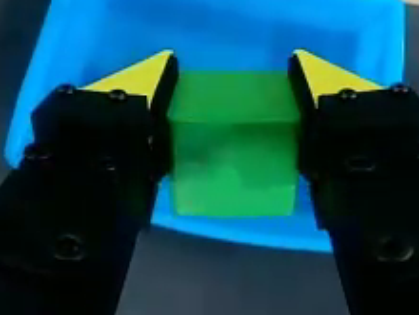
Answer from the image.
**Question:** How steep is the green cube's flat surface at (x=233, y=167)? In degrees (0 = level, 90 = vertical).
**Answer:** 16 deg

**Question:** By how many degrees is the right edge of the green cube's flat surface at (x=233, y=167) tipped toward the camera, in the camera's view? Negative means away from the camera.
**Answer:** -5

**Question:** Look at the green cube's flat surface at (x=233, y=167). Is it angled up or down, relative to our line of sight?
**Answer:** Down

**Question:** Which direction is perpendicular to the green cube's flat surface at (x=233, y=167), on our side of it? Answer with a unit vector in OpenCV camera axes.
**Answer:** x=0.03, y=0.31, z=-0.95

